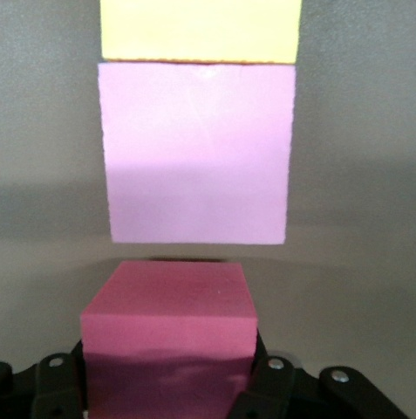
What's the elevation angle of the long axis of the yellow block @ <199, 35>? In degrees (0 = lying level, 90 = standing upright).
2°
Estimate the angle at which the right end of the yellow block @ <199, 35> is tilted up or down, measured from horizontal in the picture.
1° down
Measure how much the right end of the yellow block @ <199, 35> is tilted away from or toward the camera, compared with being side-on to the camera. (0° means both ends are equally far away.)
1° away from the camera
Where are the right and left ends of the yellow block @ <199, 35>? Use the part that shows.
<298, 38> and <100, 34>
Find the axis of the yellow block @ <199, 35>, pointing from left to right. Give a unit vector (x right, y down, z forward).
(1.00, 0.01, 0.05)
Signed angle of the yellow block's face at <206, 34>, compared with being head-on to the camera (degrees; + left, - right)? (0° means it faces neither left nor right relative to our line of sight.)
-2
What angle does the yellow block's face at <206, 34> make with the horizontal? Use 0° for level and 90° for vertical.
4°
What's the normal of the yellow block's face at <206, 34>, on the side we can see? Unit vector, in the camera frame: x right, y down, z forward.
(0.04, 0.33, -0.94)
